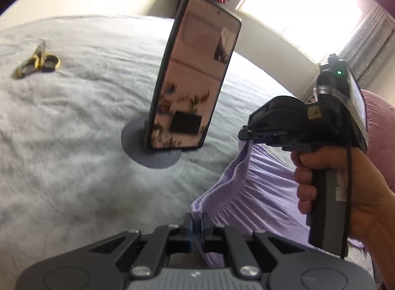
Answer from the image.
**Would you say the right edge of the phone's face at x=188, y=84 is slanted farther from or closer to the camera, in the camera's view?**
farther from the camera

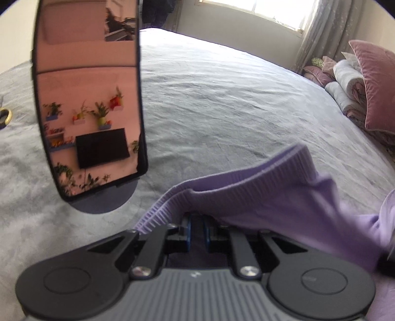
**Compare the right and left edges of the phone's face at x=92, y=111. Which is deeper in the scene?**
the right edge

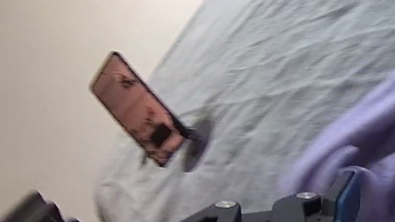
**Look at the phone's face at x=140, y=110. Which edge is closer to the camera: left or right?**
the right edge

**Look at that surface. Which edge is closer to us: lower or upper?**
the upper edge

